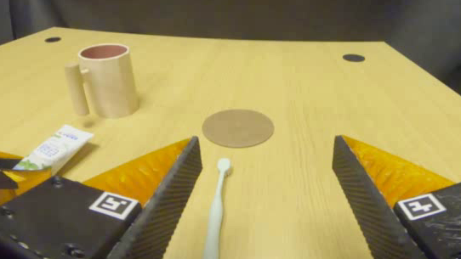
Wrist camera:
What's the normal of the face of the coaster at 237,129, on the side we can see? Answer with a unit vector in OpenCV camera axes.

x=-0.03, y=-0.78, z=-0.62

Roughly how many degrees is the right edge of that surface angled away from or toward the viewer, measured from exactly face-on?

Toward by 2°

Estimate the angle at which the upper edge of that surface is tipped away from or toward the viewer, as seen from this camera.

Away by 51°

